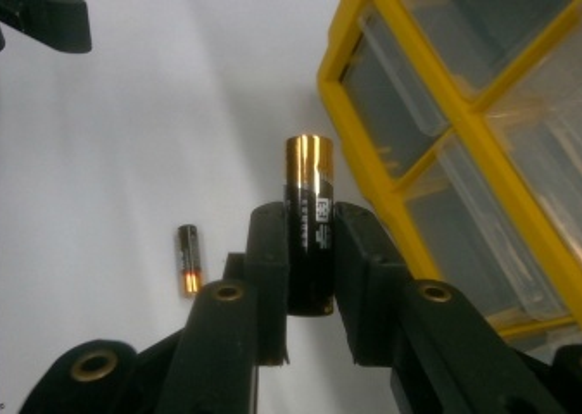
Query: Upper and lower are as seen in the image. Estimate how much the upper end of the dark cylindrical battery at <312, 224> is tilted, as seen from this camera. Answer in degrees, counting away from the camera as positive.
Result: 0
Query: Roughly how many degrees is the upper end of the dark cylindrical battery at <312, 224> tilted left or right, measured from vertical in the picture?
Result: 0 deg
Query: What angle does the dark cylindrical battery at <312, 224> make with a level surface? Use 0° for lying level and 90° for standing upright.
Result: 24 deg
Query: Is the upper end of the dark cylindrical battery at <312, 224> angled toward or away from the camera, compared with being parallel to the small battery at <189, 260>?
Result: Toward
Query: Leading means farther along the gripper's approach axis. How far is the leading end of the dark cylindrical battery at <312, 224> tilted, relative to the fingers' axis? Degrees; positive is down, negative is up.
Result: -70
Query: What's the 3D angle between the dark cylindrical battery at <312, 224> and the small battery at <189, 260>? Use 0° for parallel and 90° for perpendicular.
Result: 22 deg
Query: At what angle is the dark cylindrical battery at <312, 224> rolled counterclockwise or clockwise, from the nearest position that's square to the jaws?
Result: Counterclockwise by 1 deg
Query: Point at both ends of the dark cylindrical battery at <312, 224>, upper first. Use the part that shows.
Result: <311, 135> and <312, 315>
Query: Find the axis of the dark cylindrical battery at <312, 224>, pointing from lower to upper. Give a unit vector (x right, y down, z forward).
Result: x=-0.01, y=-1.00, z=0.04
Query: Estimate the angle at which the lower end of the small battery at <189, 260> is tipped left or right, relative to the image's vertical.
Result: Right by 4 deg
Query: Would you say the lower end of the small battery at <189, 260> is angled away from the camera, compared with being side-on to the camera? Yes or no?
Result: No
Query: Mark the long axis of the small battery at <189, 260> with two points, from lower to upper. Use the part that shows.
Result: <192, 295> and <187, 224>
